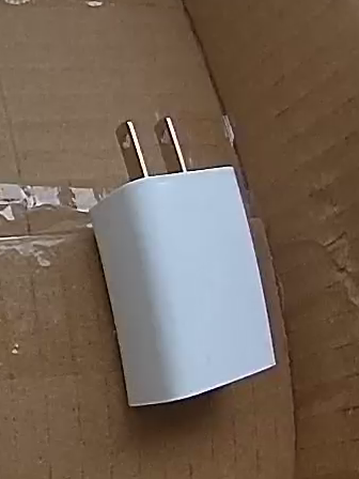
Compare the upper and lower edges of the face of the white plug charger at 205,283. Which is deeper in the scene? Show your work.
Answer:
Normal (right, down, forward): [0.52, -0.25, -0.82]
Result: the upper edge
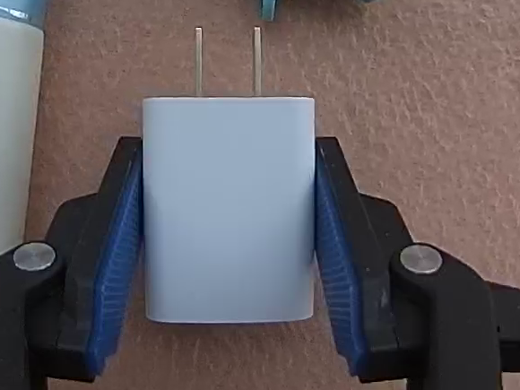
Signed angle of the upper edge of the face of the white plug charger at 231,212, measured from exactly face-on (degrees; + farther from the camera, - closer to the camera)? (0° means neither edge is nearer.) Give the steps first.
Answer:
Normal (right, down, forward): [0.03, 0.07, -1.00]
Result: -6
